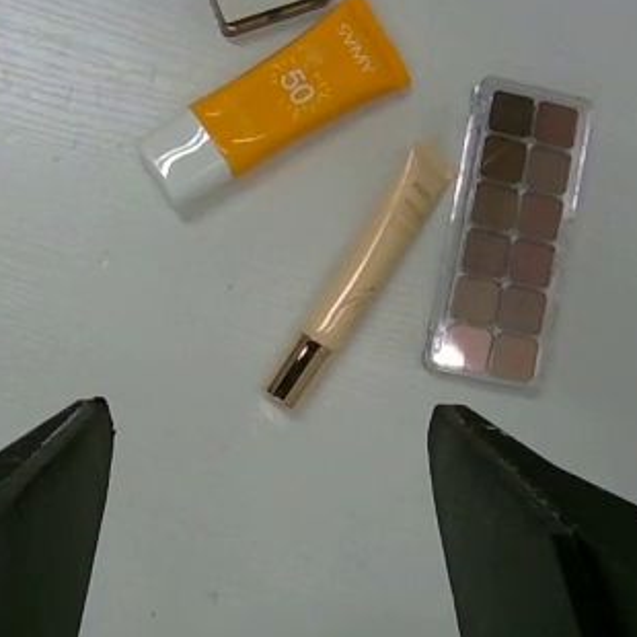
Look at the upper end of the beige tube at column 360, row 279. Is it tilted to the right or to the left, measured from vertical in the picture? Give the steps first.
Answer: Ends: upper column 444, row 152; lower column 277, row 402
Result: Right.
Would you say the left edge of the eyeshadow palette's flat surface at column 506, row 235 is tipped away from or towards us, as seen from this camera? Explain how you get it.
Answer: Normal (right, down, forward): (0.14, -0.03, -0.99)
Result: Towards.
